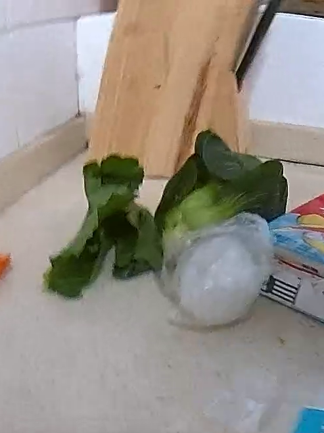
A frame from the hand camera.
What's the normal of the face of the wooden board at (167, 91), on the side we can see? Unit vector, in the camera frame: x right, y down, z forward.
(-0.26, 0.42, -0.87)
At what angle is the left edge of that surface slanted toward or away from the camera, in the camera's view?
Away from the camera by 15°.
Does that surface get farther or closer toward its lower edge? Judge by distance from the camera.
Farther.
